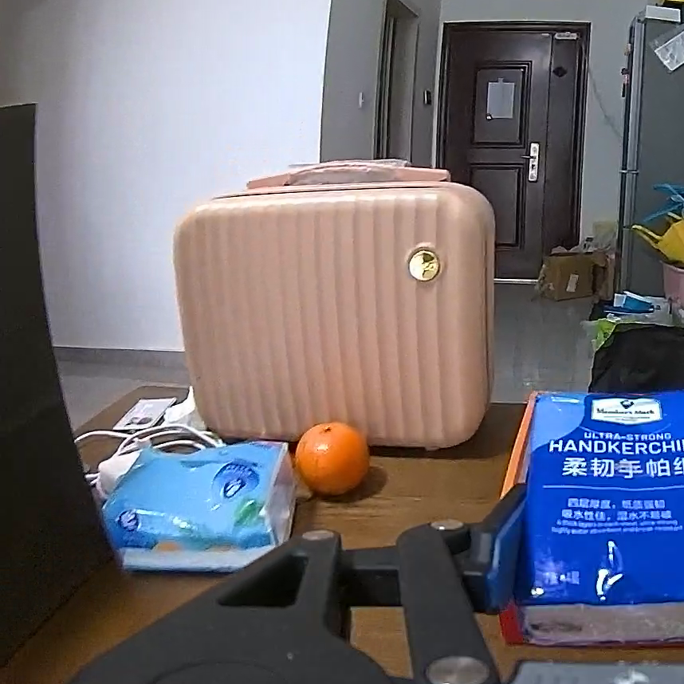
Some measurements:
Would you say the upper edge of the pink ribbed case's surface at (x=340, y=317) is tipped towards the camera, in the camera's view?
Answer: yes
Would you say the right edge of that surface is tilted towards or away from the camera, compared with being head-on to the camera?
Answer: towards the camera
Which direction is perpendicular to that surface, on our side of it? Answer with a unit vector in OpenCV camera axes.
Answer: x=-0.32, y=0.29, z=-0.90
